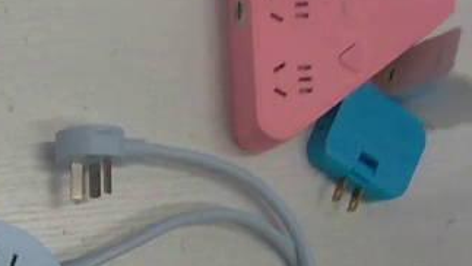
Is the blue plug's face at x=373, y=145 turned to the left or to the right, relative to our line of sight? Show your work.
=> Normal (right, down, forward): [0.55, -0.18, -0.81]
Result: right
